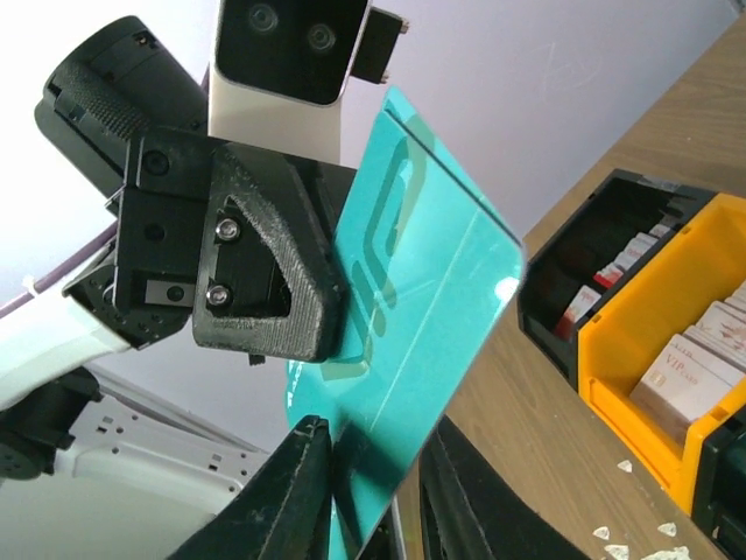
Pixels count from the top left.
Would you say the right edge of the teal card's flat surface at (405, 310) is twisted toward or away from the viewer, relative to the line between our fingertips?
toward
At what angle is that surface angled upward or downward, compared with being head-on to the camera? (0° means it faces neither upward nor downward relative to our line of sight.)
up by 3°
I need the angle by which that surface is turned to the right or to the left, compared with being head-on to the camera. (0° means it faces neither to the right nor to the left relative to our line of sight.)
left by 58°
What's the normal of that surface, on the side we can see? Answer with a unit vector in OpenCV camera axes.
x=-0.88, y=-0.06, z=-0.46
